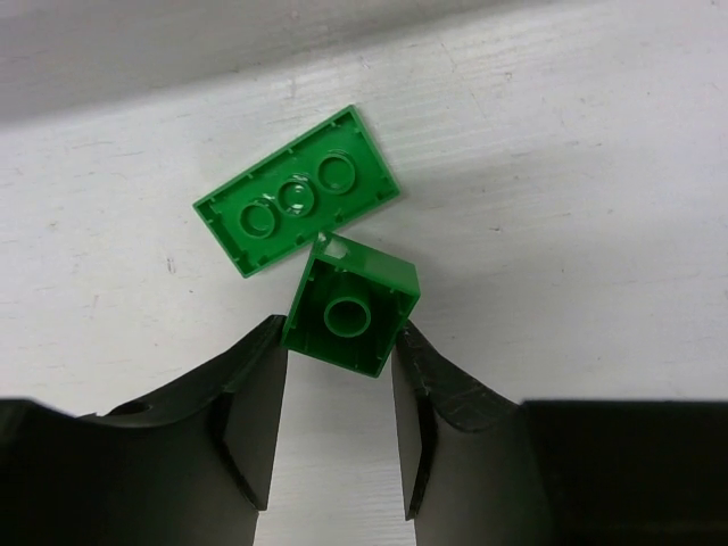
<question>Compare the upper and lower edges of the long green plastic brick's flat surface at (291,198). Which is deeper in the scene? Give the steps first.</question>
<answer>Normal (right, down, forward): [-0.07, 0.44, -0.90]
Result: lower</answer>
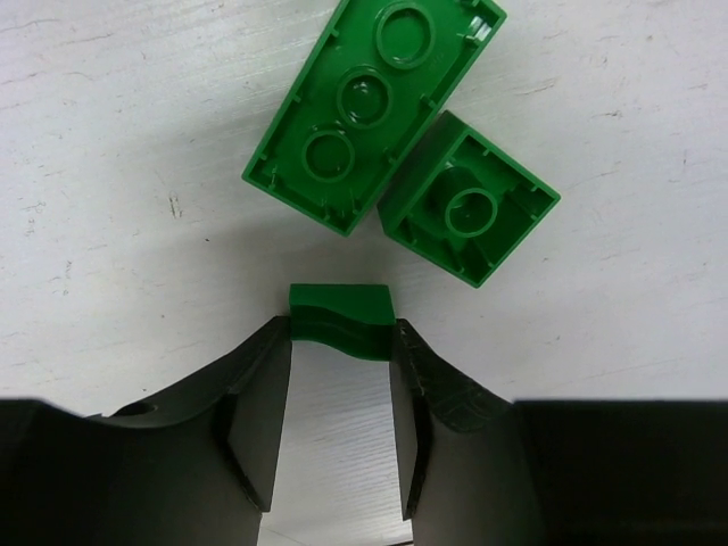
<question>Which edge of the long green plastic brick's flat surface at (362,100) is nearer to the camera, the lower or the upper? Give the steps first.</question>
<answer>Normal (right, down, forward): [0.12, 0.53, -0.84]
Result: upper</answer>
